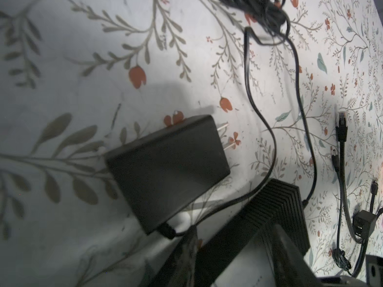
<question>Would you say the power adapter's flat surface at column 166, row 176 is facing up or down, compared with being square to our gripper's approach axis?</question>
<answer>up</answer>
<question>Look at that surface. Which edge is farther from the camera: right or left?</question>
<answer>the right edge</answer>
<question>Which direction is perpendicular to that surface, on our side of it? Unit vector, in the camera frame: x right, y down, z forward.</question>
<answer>(0.40, 0.06, -0.92)</answer>
